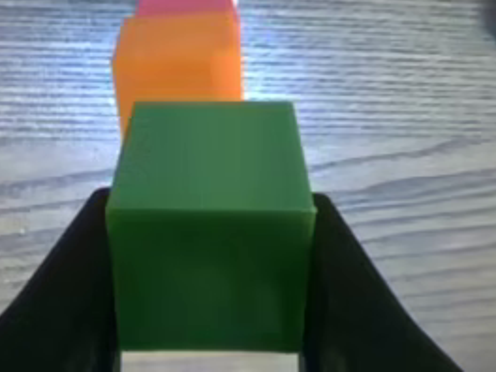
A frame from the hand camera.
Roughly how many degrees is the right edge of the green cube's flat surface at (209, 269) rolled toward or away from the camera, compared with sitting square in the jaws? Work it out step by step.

Normal (right, down, forward): (0.05, 0.45, -0.89)
Line between the fingertips: (1.00, 0.02, 0.06)
Result: 0 degrees.

